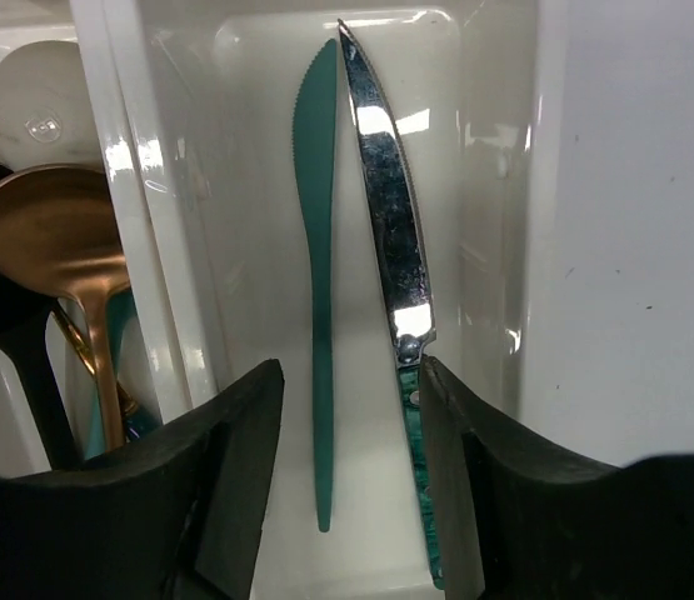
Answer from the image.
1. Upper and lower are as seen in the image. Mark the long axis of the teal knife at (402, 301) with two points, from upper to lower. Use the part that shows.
(368, 16) and (435, 588)
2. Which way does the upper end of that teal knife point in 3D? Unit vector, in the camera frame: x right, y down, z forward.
(-0.14, -0.94, -0.29)
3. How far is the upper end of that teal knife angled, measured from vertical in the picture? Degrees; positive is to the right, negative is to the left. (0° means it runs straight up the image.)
-7
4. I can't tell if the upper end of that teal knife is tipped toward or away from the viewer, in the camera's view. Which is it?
toward the viewer
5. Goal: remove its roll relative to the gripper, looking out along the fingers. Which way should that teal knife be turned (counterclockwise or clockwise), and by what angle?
turn it clockwise by 8°
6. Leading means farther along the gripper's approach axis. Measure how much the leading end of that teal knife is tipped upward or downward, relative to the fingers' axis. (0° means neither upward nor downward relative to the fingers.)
upward by 58°
